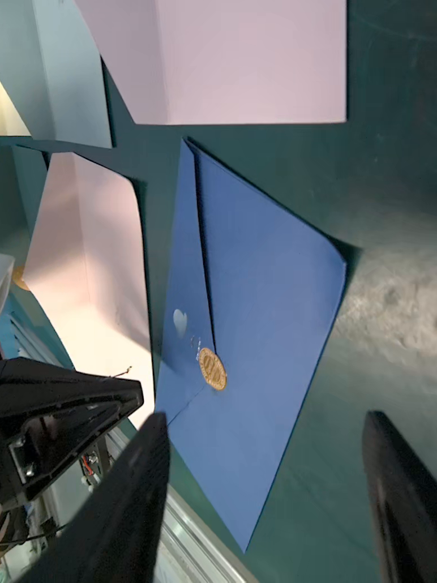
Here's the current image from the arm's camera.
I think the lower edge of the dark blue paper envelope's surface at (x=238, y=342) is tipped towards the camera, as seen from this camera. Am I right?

no

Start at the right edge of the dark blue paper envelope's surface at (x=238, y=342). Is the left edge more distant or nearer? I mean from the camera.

more distant

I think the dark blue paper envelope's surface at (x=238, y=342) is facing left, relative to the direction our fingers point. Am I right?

yes

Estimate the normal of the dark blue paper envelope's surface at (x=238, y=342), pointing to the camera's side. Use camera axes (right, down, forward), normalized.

[-0.76, 0.33, -0.56]

